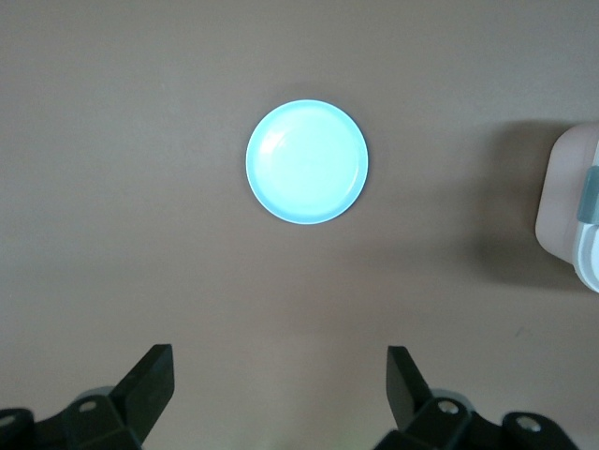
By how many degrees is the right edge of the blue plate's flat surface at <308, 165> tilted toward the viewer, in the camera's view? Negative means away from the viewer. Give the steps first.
Normal (right, down, forward): (-0.06, 0.21, -0.98)
Result: 2
